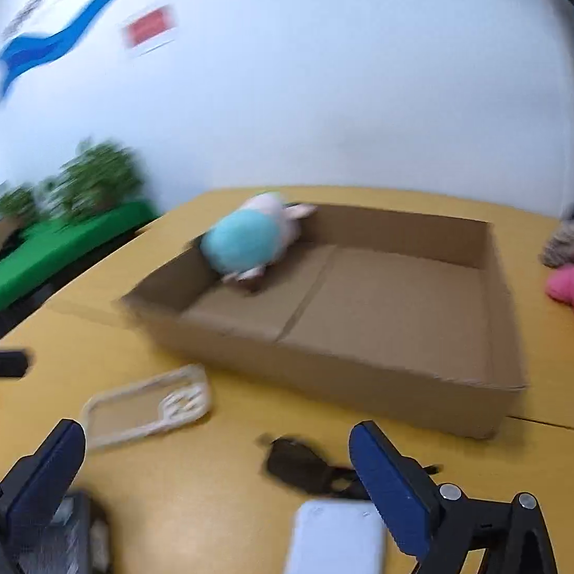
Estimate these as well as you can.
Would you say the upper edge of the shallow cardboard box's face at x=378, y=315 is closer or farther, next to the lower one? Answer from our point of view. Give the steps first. Normal (right, down, forward): [-0.11, -0.84, -0.52]
Result: farther
